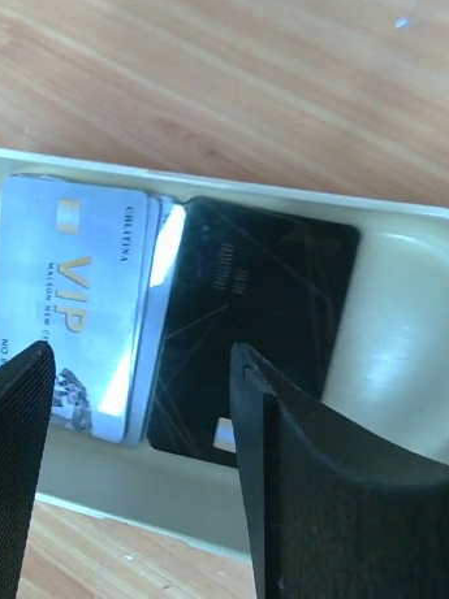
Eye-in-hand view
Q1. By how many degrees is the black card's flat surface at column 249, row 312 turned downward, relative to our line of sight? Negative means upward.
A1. 11

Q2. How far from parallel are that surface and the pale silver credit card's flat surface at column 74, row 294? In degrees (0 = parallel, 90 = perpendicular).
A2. 3°

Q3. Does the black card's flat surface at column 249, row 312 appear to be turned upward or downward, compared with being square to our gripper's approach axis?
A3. up

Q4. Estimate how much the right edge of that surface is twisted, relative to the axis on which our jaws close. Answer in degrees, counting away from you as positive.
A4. -15

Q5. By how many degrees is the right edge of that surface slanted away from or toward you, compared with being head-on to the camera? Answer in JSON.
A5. {"direction": "toward", "degrees": 7}

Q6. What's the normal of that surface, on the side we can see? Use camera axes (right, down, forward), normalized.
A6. [-0.17, 0.17, -0.97]

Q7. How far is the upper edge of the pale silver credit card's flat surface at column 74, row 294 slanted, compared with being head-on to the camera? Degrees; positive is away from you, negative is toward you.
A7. -8

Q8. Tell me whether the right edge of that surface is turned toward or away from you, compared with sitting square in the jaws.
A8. toward

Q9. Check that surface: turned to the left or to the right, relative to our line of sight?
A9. left

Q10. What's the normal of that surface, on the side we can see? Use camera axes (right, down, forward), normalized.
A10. [-0.19, 0.13, -0.97]

